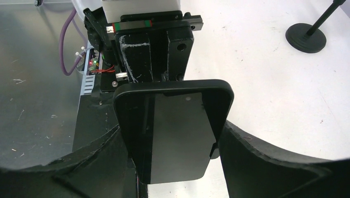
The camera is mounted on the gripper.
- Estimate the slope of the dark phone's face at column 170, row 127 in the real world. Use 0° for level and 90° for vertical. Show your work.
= Normal (right, down, forward): (0.09, 0.69, -0.72)
Up: (0.06, -0.47, -0.88)
Result: 71 degrees
